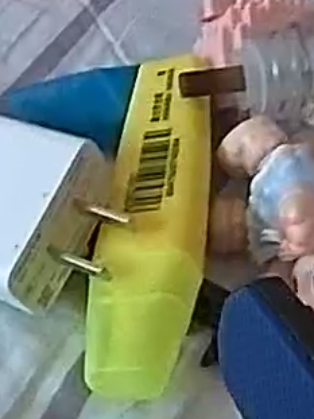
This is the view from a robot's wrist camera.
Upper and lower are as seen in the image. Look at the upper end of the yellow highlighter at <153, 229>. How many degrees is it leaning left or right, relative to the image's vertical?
10° right

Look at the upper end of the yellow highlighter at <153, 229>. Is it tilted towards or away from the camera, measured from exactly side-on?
away

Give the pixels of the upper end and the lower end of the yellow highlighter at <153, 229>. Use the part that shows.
<180, 54> and <117, 401>

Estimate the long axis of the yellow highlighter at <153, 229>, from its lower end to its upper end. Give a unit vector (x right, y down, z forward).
(0.12, -0.75, 0.64)

